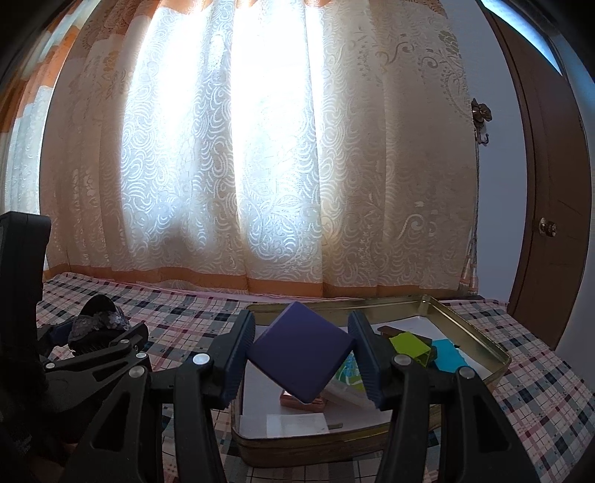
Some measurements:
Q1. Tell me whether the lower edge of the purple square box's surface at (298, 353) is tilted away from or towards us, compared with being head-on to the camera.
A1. towards

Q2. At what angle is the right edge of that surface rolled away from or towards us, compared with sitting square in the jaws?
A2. 3° away

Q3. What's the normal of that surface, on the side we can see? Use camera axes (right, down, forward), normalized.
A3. [0.04, -0.60, -0.80]

